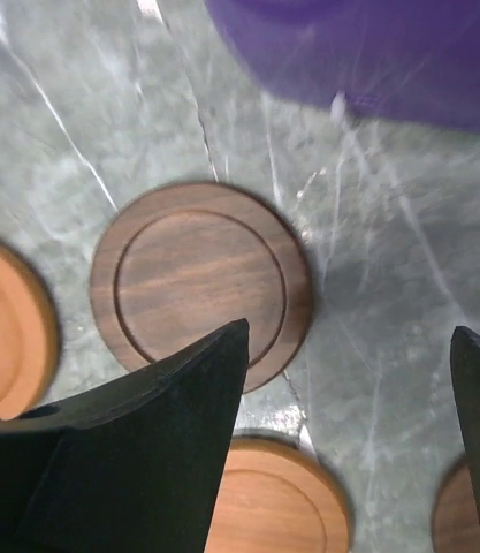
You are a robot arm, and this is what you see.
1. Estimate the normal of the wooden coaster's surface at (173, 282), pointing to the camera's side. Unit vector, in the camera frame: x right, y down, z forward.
[-0.16, 0.06, -0.98]
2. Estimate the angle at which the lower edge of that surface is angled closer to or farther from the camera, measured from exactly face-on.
5 degrees farther
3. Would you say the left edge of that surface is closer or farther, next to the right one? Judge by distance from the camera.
farther
